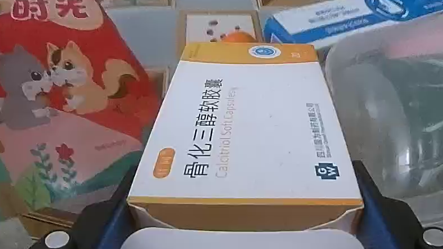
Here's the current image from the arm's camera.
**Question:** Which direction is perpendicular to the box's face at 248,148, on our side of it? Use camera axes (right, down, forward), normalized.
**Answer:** (-0.03, -0.79, -0.62)

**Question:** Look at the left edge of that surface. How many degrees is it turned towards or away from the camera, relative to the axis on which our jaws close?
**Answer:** 0°.

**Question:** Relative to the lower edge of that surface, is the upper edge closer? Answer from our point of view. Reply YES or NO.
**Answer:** NO

